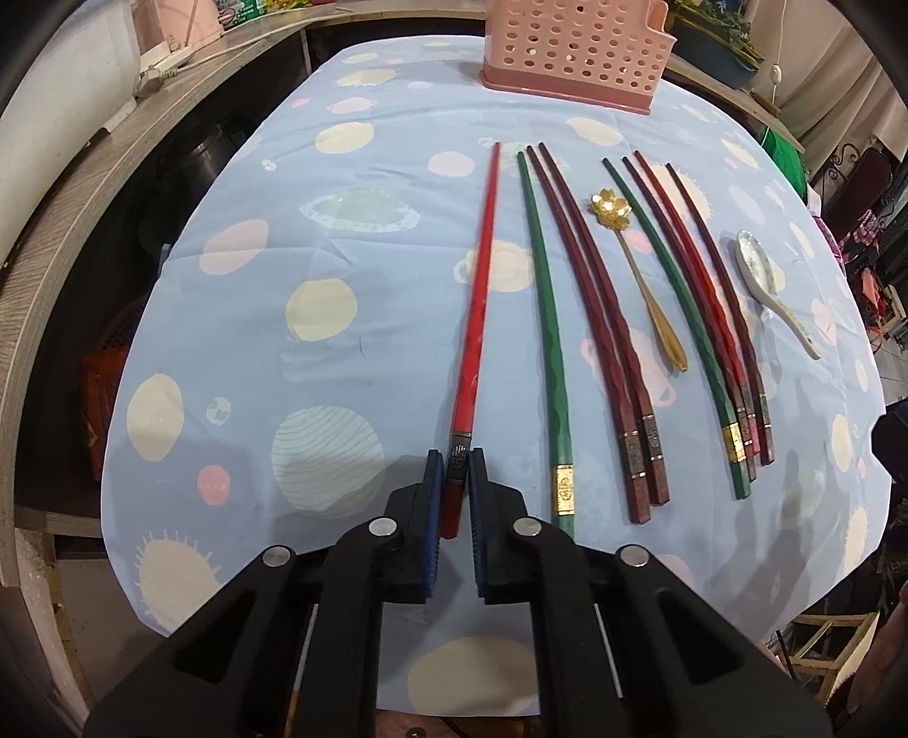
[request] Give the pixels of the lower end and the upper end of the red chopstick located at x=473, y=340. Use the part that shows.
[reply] x=446, y=538 and x=497, y=141
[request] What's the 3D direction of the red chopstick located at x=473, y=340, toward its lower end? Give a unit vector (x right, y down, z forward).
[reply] (-0.14, 0.92, -0.38)
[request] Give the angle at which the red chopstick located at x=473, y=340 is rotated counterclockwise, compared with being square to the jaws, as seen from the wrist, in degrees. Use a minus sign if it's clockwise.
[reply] -10
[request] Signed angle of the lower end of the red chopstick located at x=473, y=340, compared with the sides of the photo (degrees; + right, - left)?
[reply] -7
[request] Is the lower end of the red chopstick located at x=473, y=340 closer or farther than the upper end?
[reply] closer
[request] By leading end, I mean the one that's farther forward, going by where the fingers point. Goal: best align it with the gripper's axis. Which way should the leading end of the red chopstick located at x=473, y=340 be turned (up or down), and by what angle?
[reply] turn it 52 degrees down
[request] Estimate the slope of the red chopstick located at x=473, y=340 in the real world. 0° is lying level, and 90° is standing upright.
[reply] 1 degree
